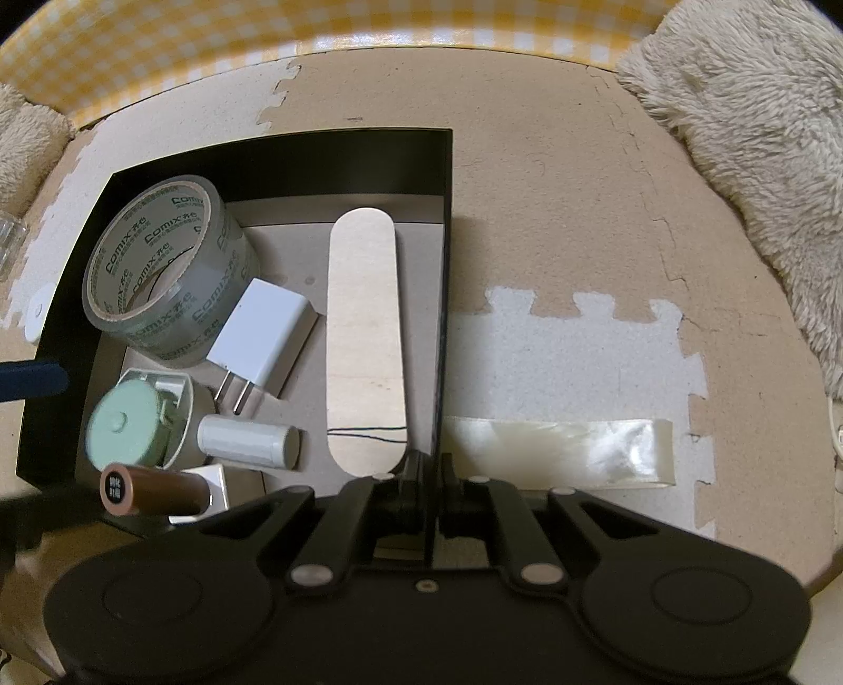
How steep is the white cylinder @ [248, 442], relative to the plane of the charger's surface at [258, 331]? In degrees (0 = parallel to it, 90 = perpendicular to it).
2 deg
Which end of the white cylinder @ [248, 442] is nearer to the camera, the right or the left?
right
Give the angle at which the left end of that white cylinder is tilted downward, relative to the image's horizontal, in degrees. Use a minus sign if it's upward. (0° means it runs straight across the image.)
-12
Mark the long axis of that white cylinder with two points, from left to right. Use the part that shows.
[197, 431] and [299, 452]
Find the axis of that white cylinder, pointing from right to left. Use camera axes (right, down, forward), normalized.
x=-0.99, y=-0.10, z=0.09
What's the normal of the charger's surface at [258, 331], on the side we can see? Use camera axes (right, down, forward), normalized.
x=-0.01, y=-0.36, z=-0.93
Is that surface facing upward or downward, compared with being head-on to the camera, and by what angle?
up by 25 deg
